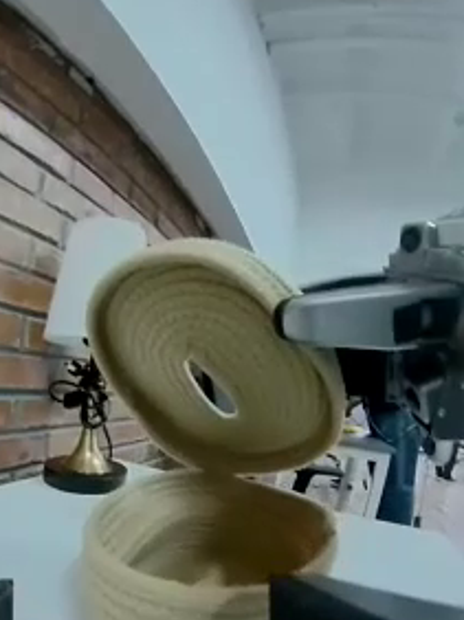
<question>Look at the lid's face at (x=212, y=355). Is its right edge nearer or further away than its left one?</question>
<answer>nearer</answer>
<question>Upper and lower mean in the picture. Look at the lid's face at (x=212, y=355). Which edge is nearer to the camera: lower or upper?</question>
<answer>the upper edge</answer>
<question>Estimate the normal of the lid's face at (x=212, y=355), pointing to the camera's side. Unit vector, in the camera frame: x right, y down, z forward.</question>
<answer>x=-0.17, y=0.41, z=-0.90</answer>
